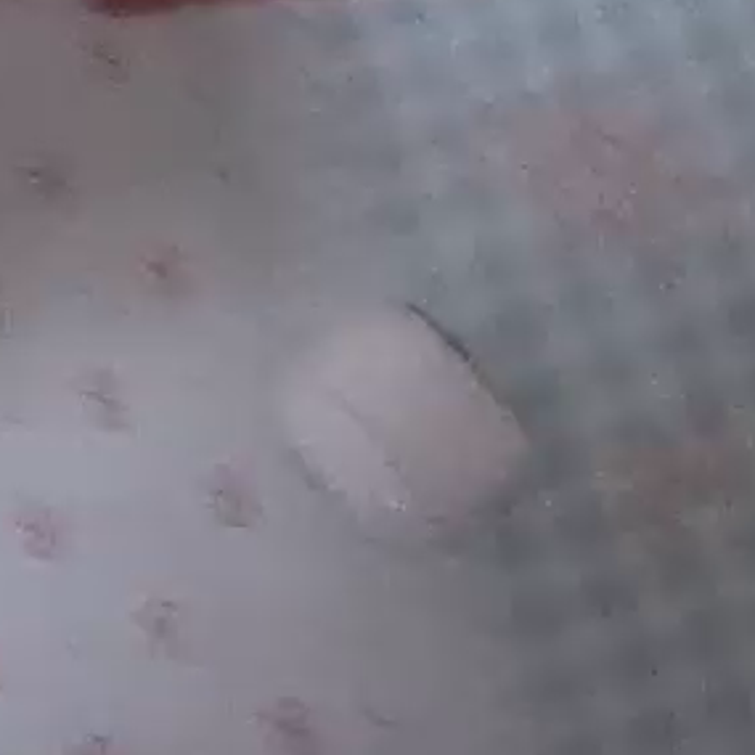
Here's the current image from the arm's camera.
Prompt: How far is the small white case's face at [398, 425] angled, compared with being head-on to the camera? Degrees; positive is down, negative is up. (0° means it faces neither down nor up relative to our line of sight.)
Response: -7

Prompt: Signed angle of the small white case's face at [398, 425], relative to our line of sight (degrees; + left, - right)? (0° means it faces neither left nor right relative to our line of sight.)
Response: 3

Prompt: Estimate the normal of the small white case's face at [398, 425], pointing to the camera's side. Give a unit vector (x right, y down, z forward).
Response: (-0.06, -0.16, -0.99)

